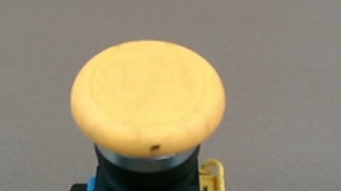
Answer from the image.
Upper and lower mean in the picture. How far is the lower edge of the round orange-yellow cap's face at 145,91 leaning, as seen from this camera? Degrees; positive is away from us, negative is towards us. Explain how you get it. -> Normal (right, down, forward): (0.01, -0.66, -0.75)
Result: -42
